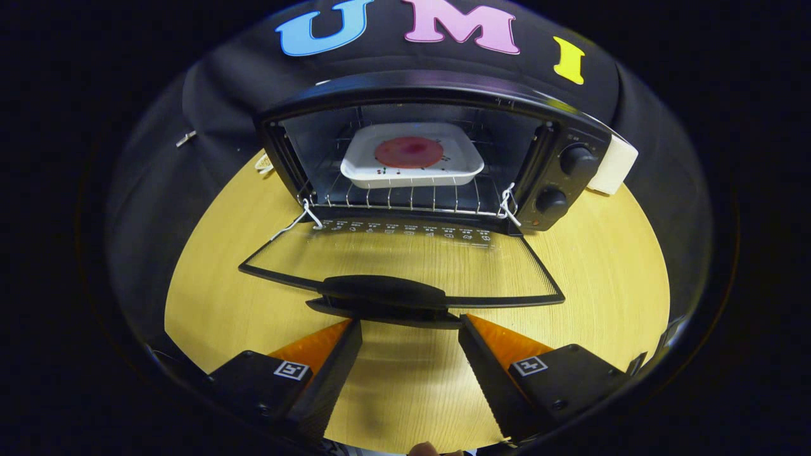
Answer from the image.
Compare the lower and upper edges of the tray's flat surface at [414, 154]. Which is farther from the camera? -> The upper edge
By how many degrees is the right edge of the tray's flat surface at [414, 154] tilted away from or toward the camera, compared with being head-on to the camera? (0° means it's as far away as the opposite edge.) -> Toward the camera by 4°
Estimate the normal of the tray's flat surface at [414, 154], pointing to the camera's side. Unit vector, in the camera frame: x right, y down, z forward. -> [-0.07, -0.57, -0.82]
